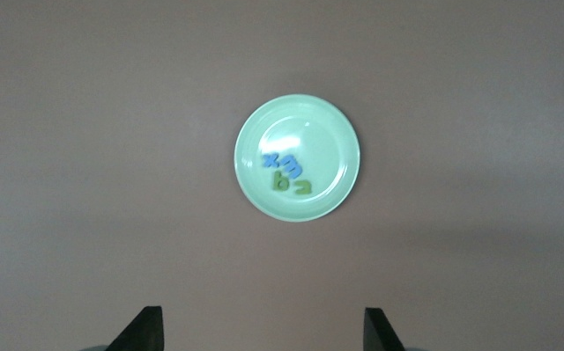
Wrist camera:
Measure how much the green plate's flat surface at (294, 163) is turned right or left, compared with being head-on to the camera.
6 degrees left
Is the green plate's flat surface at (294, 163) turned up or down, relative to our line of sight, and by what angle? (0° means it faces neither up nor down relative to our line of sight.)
1 degree down
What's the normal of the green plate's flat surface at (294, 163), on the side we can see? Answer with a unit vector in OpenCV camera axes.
x=-0.15, y=0.05, z=-0.99
